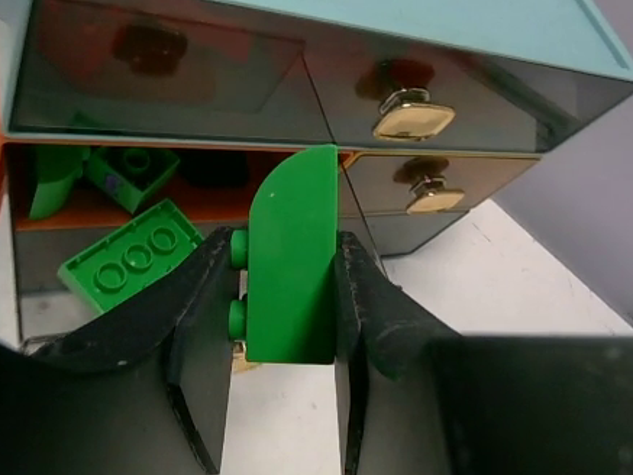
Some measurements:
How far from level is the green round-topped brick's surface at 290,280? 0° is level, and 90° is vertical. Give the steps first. Normal (right, down, forward): (0.03, -0.06, -1.00)
Up: (0.50, -0.45, -0.74)
Result: 38 degrees
